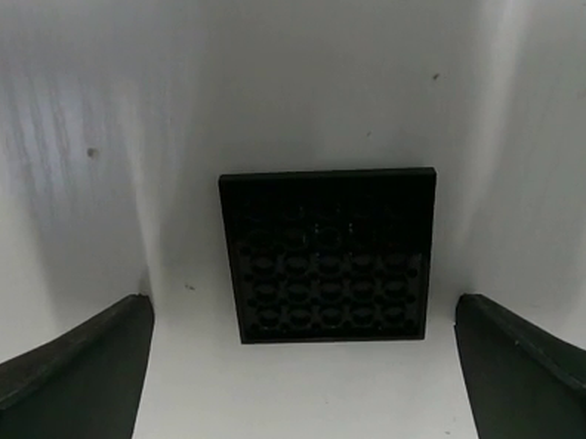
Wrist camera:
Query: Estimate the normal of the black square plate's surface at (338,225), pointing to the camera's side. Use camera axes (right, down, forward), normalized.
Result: x=-0.05, y=0.50, z=-0.86
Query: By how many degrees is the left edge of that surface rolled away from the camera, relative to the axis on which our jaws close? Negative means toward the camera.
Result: 2
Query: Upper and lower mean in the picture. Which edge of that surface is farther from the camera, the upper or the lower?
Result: Lower.
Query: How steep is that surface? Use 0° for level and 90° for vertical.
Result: 0°.
